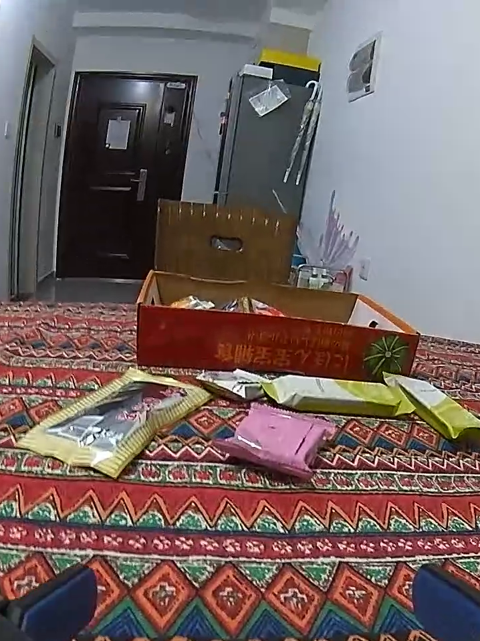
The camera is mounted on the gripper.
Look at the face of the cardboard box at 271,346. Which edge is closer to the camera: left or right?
left
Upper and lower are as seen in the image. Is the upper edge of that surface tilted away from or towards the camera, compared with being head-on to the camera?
towards
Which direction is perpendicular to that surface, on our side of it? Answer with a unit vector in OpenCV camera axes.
[0.10, 0.30, -0.95]
